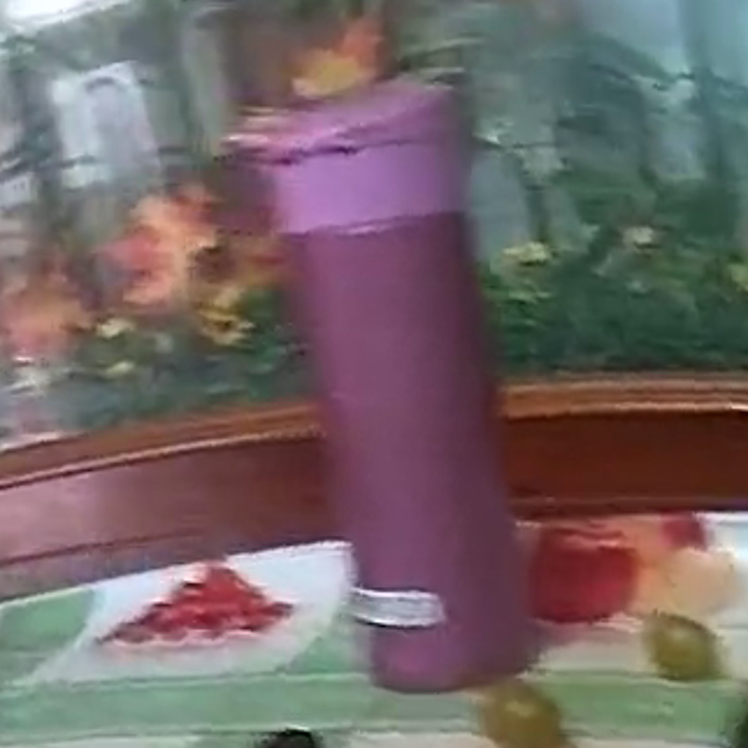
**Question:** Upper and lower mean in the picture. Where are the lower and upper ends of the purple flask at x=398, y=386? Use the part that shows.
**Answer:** x=469, y=690 and x=321, y=90

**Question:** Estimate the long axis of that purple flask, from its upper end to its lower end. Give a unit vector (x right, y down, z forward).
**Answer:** (0.22, 0.97, 0.11)

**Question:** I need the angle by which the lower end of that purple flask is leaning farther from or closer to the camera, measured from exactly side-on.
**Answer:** Farther from the camera by 7°

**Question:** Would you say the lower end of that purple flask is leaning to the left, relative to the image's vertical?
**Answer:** No

